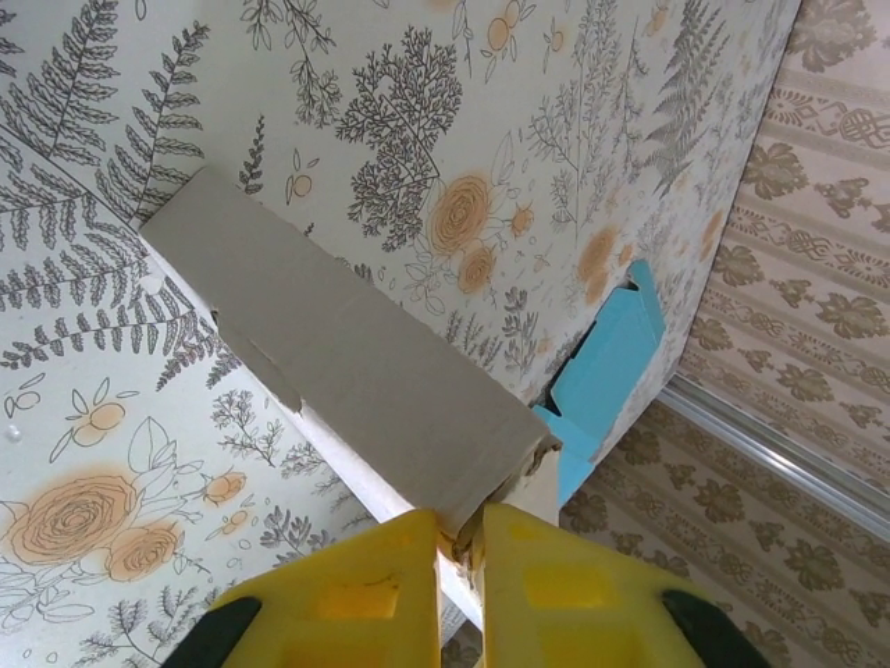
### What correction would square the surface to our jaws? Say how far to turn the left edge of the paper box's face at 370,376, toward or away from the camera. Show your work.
Normal (right, down, forward): x=-0.25, y=-0.46, z=-0.85
Line between the fingertips: x=1.00, y=-0.02, z=-0.02
Result: turn it 13 degrees toward the camera

